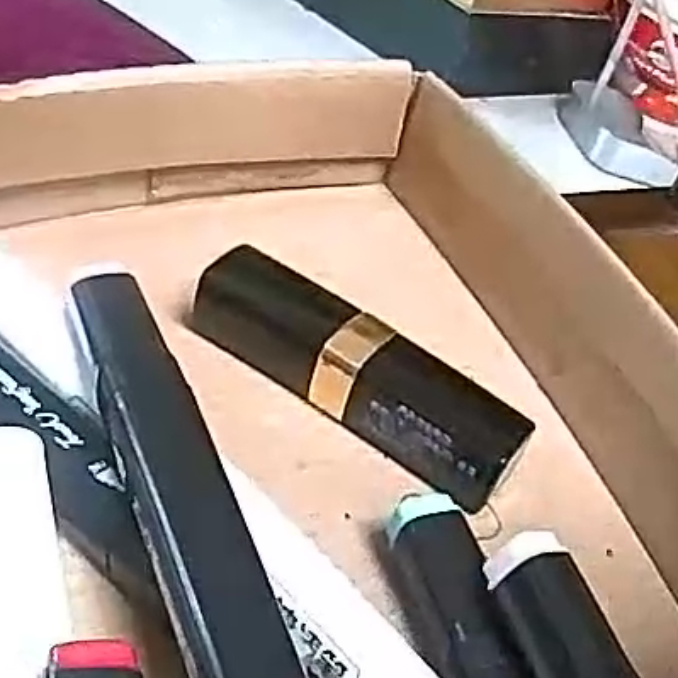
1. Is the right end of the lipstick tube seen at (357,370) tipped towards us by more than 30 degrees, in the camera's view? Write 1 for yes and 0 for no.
0
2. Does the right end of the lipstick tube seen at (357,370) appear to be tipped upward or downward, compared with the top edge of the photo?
down
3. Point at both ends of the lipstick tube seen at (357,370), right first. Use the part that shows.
(507,477) and (202,271)
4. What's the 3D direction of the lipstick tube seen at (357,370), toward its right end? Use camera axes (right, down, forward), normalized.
[0.80, 0.53, -0.28]
